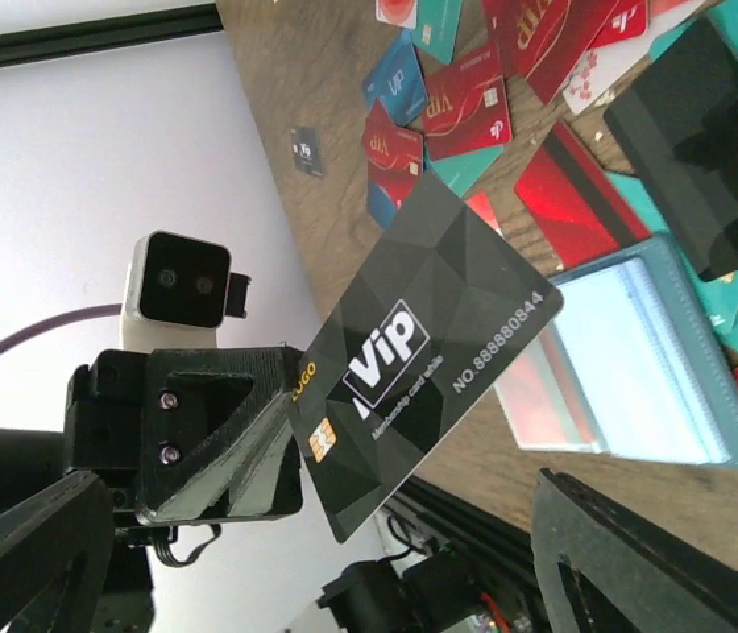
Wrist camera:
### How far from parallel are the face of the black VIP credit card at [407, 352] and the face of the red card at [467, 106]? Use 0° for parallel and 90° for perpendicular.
34 degrees

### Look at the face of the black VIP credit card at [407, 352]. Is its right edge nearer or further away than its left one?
nearer

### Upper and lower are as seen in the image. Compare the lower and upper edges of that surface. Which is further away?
upper

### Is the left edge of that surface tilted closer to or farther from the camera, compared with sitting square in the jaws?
farther

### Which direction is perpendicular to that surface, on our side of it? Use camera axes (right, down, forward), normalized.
x=-0.73, y=-0.18, z=-0.66

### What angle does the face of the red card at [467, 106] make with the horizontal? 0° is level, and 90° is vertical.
1 degree

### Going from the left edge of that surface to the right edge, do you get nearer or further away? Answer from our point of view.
nearer

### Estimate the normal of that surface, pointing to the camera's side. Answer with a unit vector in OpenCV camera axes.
x=-0.88, y=0.30, z=-0.36

